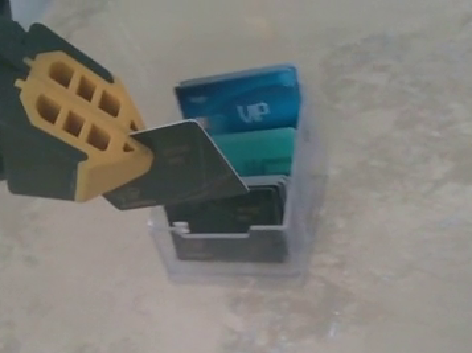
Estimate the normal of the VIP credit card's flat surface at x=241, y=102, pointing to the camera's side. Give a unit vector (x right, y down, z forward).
x=-0.37, y=0.41, z=-0.83

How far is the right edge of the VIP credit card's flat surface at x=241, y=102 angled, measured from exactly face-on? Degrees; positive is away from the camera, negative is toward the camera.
-22

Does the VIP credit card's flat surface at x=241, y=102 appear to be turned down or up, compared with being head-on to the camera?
Down

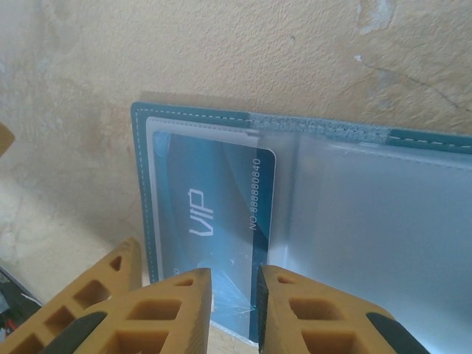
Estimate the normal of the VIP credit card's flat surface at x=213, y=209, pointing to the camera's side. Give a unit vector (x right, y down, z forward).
x=-0.53, y=0.29, z=-0.80

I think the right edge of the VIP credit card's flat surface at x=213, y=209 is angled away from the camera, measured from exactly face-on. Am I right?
Nope

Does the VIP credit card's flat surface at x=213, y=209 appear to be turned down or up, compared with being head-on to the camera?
Down

